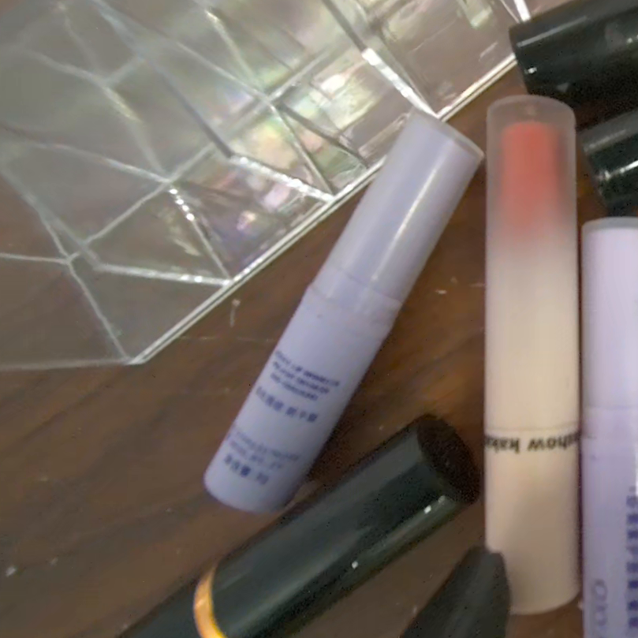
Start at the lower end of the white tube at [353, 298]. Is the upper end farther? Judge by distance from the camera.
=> no
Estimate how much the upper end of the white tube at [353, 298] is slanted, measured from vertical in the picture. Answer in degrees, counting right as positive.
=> 30
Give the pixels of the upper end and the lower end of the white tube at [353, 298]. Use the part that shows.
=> [451, 128] and [234, 507]
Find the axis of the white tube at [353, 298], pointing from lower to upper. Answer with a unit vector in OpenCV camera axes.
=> (0.46, -0.87, -0.20)
